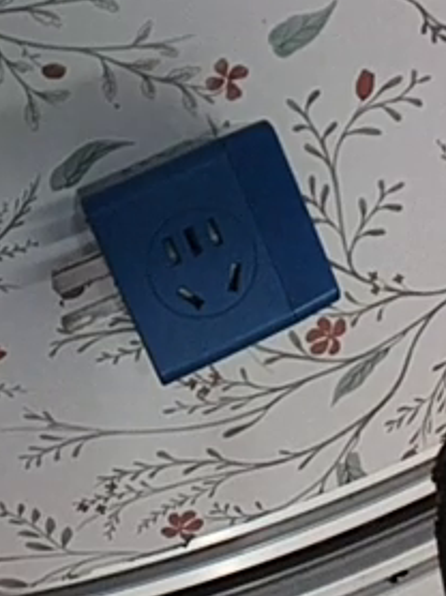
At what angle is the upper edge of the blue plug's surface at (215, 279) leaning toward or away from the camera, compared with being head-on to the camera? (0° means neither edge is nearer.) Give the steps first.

Normal (right, down, forward): x=0.22, y=0.18, z=-0.96
Result: 9 deg toward

